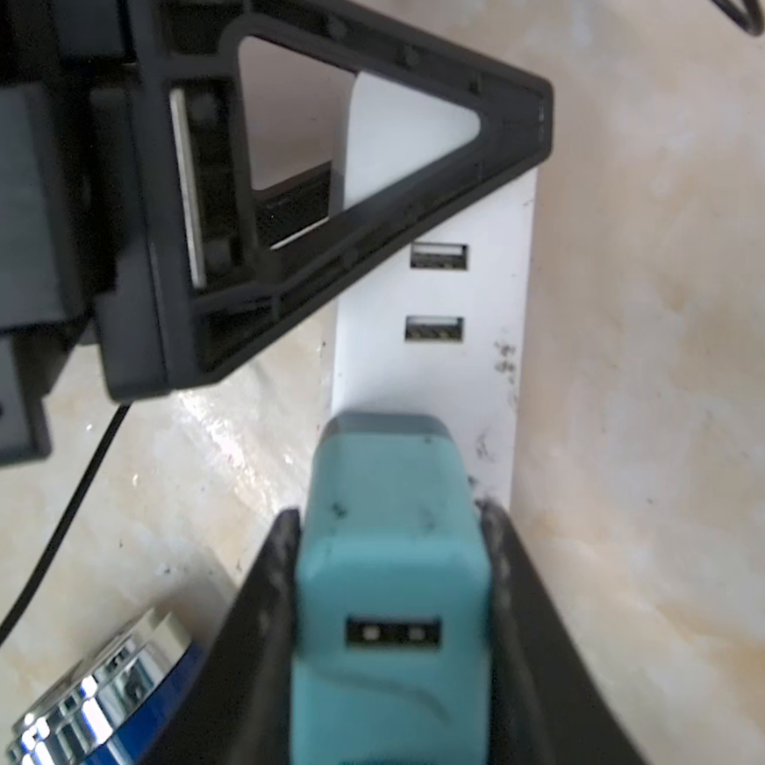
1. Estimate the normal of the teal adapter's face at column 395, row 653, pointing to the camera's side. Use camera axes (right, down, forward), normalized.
x=0.04, y=0.26, z=-0.96
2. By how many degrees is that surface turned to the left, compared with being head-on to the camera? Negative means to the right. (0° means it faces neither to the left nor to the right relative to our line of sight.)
-4
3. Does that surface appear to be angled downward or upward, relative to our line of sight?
Down.
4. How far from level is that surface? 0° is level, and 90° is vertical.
13 degrees.
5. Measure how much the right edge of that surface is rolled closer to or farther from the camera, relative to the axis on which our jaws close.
2 degrees farther.
